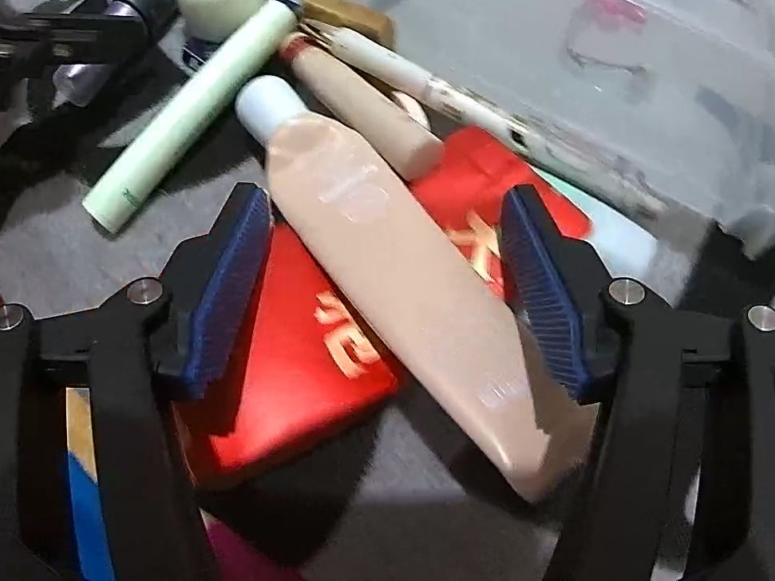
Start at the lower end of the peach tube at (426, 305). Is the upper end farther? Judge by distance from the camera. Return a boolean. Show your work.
Ends: upper (290, 119); lower (572, 476)
Axis, lower to upper (right, down, forward): x=-0.54, y=-0.77, z=0.34
Result: True
